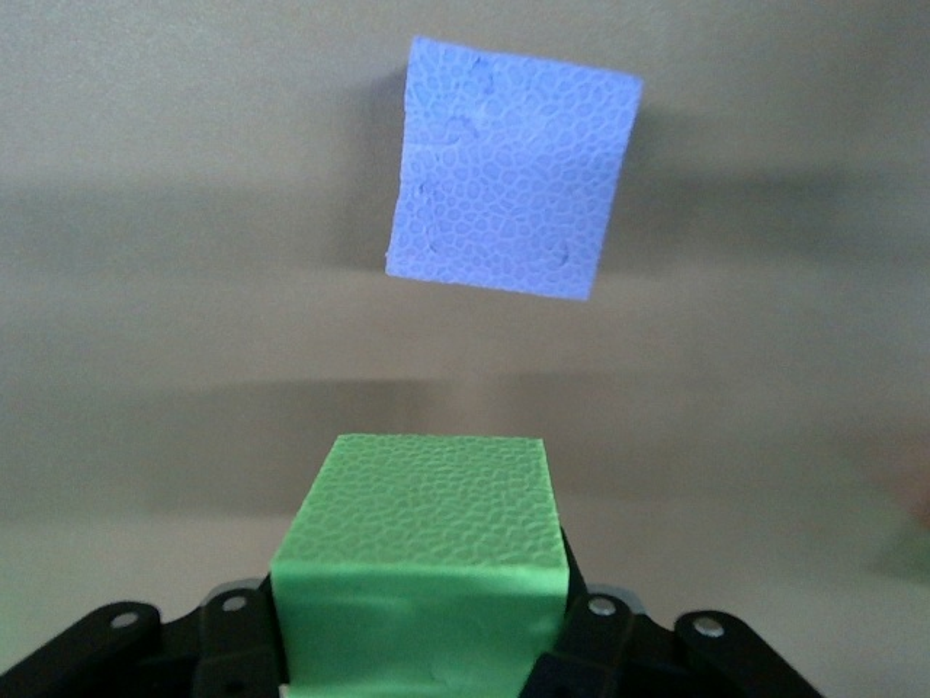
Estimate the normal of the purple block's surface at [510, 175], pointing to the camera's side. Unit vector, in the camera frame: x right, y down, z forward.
x=0.04, y=0.39, z=-0.92
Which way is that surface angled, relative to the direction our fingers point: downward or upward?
Down.
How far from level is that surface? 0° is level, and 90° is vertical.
1°.
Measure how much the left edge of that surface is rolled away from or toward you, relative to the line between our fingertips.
2° toward.
